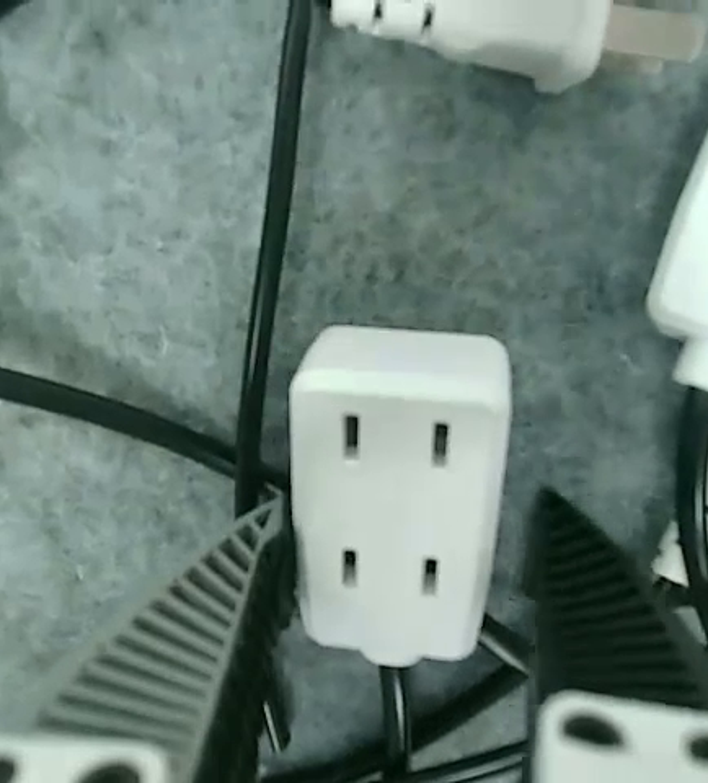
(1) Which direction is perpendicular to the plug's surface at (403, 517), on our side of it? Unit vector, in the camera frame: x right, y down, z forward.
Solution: (-0.18, 0.43, -0.88)
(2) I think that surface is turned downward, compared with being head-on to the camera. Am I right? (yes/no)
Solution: Yes
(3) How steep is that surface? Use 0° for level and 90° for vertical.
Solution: 25 degrees
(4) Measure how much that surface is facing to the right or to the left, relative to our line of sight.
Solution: 9 degrees to the left
